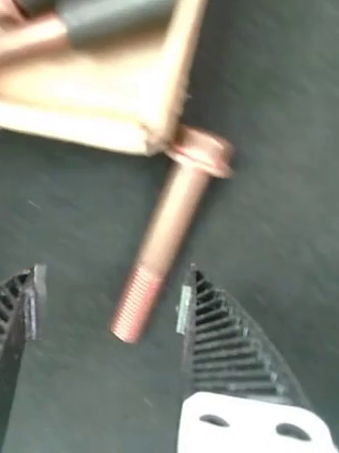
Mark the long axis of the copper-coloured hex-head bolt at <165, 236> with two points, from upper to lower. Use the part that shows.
<209, 133> and <121, 340>
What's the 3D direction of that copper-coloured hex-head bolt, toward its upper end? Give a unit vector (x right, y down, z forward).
x=0.36, y=-0.87, z=-0.34
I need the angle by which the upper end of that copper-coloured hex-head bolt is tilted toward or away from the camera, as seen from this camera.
Toward the camera by 23 degrees
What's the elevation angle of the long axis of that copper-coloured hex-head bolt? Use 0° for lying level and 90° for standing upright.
0 degrees
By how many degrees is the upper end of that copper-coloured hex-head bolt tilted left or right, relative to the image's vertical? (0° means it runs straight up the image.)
Right by 23 degrees
